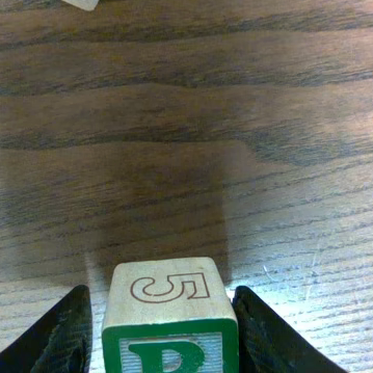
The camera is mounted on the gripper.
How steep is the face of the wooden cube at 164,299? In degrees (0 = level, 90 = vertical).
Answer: 87°
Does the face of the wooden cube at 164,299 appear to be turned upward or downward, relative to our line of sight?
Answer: Up
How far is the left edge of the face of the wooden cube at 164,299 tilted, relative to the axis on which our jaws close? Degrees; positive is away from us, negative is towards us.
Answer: 5
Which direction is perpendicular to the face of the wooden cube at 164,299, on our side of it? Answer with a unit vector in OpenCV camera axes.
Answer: [-0.06, -0.95, -0.29]
